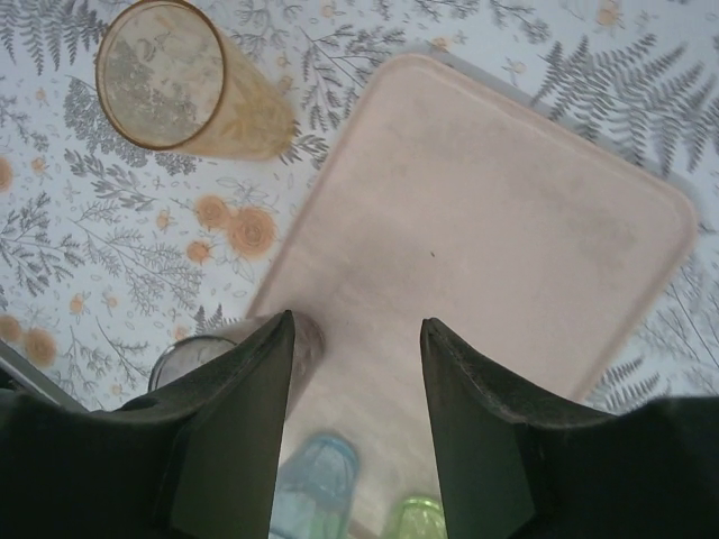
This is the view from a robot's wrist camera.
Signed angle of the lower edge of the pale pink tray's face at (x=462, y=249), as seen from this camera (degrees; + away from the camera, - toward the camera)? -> 3
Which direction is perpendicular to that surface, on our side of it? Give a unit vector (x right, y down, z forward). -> (-0.20, 0.10, -0.97)
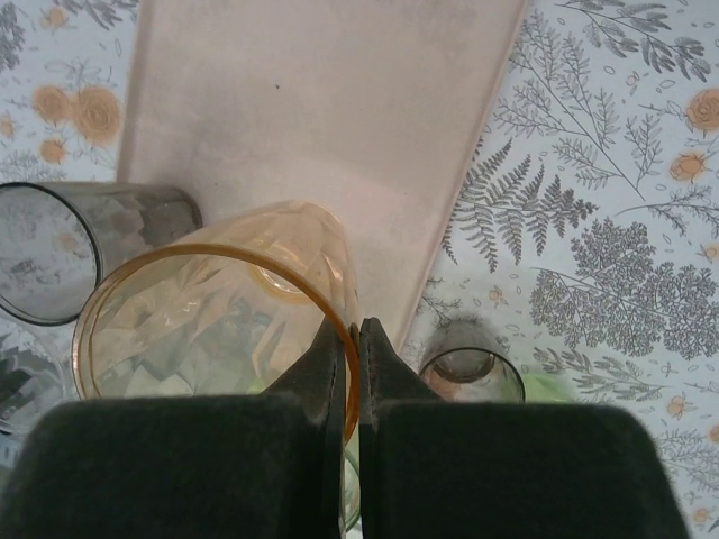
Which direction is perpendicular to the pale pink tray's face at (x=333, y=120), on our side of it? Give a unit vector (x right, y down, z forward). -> (-0.15, 0.25, -0.96)
